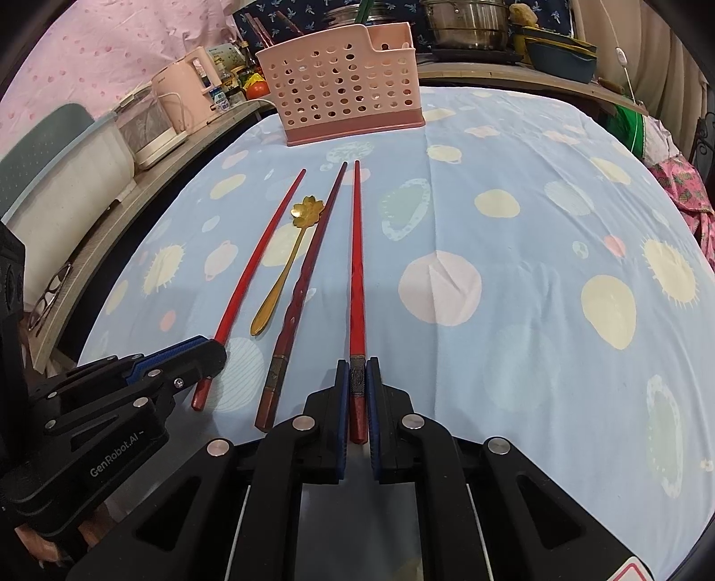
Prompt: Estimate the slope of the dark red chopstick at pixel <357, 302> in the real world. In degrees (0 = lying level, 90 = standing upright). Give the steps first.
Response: Ends: lower <357, 444>; upper <357, 160>
Axis, upper to lower (right, down, forward): (0.00, 0.78, -0.63)
Up: (-0.22, -0.59, -0.77)
Result: 1 deg

